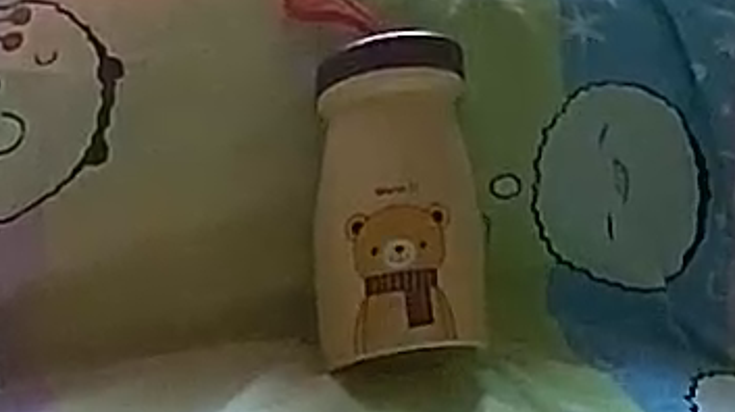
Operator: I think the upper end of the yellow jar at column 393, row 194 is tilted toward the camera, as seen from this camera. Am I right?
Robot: No.
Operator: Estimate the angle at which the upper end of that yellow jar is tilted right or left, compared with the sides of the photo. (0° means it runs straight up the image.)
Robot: 3° left.
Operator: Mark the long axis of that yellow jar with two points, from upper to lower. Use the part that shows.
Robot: column 388, row 32 and column 404, row 357
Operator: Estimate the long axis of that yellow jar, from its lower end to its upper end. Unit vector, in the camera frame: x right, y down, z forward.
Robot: x=-0.09, y=-0.93, z=0.36
